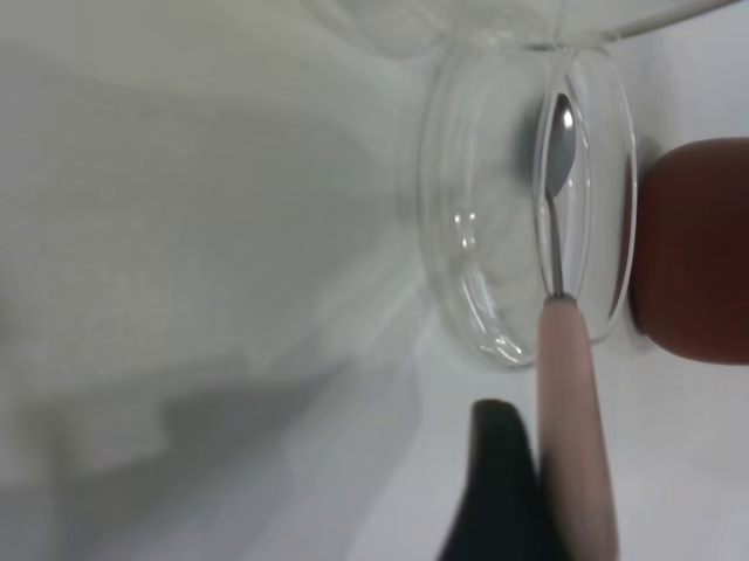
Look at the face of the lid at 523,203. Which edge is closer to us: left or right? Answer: The left edge.
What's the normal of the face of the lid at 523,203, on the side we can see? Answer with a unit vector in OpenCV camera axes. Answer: [0.81, 0.04, -0.59]
